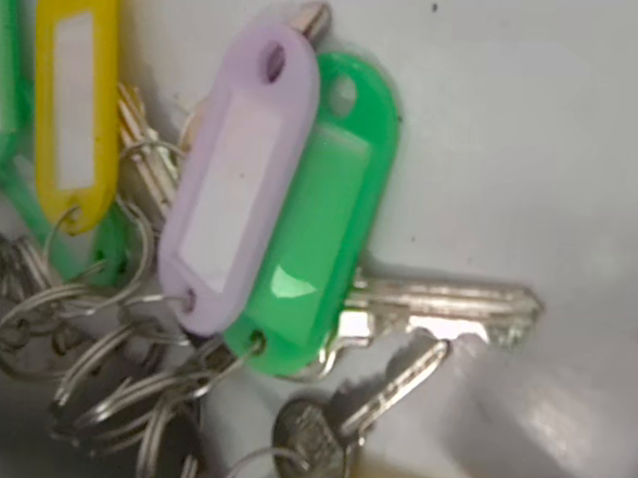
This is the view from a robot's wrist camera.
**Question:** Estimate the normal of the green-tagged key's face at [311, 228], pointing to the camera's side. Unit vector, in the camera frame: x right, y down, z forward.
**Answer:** [-0.56, 0.13, -0.82]

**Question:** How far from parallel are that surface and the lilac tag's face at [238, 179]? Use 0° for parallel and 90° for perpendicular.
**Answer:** 2°

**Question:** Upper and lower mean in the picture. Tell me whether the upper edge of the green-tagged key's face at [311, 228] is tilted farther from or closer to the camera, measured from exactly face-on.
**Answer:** closer to the camera

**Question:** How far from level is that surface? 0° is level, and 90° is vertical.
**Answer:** 5°

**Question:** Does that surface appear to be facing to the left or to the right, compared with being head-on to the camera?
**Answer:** to the left

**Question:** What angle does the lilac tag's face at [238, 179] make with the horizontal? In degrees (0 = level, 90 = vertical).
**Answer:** 4°

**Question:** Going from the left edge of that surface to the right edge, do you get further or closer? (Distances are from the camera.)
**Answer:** closer

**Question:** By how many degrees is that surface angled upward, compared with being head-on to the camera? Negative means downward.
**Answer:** -6

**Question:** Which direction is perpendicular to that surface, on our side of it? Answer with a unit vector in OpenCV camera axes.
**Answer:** [-0.59, 0.14, -0.79]

